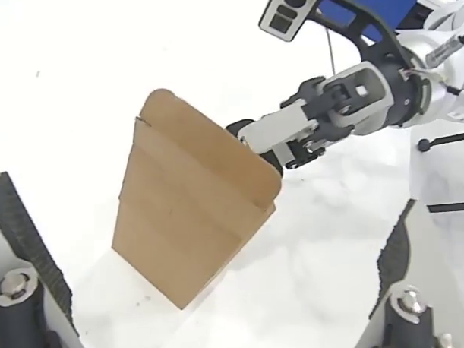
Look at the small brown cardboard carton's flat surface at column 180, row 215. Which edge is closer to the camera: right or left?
right
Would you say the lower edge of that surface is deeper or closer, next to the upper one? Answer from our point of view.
deeper
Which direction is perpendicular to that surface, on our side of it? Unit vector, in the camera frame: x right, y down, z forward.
[-0.50, 0.54, -0.67]
